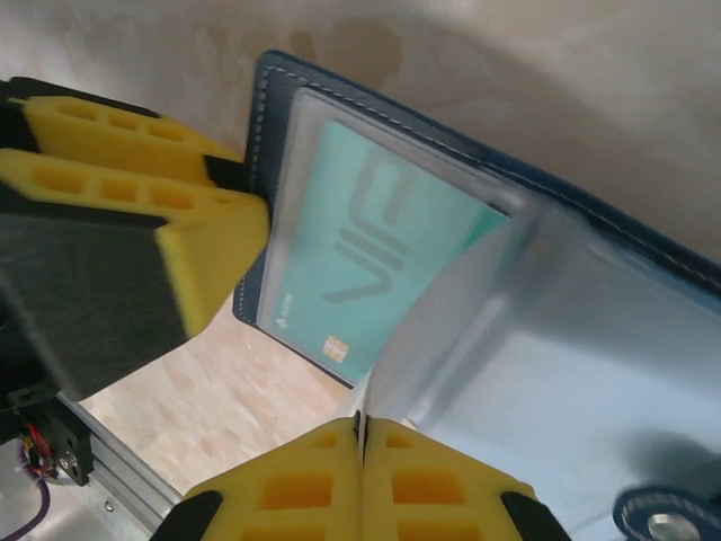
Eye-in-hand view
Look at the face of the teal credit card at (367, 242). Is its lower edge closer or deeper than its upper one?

Deeper

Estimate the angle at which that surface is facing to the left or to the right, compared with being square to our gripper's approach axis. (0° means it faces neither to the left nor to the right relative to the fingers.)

Left by 21 degrees

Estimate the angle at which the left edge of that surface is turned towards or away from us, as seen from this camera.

Away by 23 degrees

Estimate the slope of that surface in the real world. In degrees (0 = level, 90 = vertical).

15 degrees

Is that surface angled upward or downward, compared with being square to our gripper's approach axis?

Down

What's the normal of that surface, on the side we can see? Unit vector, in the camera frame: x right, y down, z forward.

x=-0.36, y=0.52, z=-0.77

